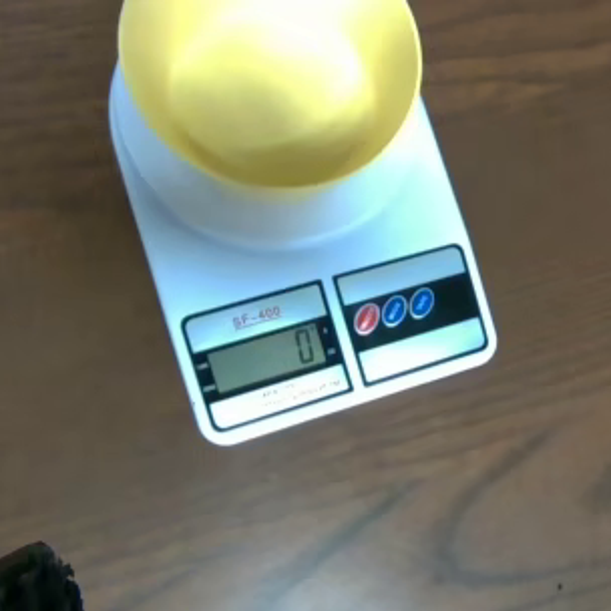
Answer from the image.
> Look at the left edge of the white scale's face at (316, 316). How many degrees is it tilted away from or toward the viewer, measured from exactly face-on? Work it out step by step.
Normal (right, down, forward): [0.11, -0.11, -0.99]
Result: toward by 7°
